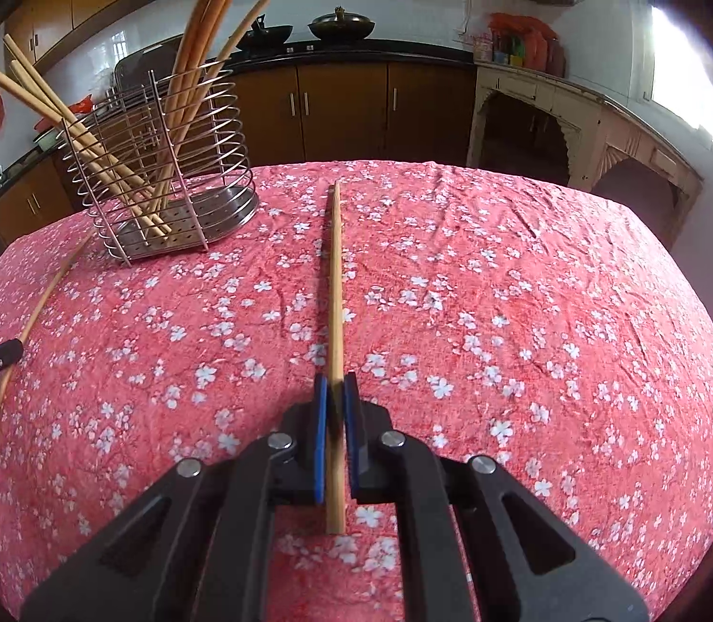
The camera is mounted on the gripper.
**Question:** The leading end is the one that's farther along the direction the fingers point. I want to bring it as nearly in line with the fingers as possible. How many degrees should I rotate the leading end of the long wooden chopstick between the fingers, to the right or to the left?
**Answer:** 0°

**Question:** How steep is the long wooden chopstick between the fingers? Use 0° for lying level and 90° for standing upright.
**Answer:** 0°

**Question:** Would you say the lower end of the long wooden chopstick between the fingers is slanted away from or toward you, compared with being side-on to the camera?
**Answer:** toward

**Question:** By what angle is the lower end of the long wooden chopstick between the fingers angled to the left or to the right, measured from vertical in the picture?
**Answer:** 0°

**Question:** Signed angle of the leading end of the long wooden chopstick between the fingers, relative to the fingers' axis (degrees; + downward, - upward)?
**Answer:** -35

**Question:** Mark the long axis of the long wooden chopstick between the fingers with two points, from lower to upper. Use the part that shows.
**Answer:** <335, 534> and <336, 181>

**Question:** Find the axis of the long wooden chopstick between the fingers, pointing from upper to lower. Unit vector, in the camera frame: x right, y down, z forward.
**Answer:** [0.04, 0.77, -0.64]

